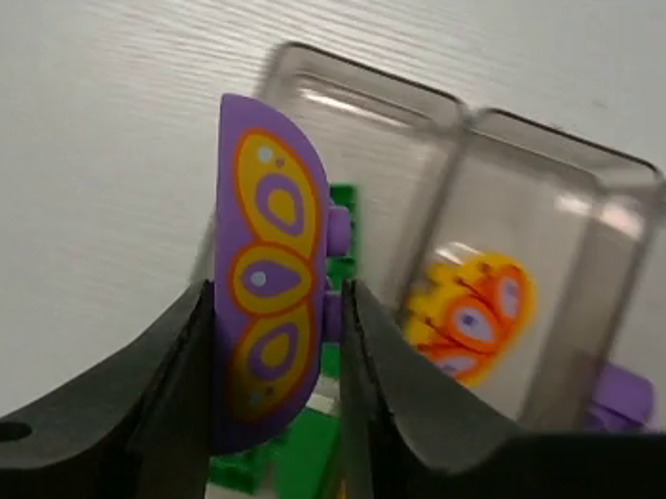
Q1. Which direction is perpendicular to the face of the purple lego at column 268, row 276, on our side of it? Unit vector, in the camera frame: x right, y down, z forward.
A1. x=0.22, y=0.09, z=-0.97

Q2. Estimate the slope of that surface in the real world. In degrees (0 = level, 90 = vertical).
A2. 12 deg

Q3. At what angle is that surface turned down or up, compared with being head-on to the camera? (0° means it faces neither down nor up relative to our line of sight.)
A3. Down by 7 deg

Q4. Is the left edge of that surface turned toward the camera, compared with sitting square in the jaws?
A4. Yep

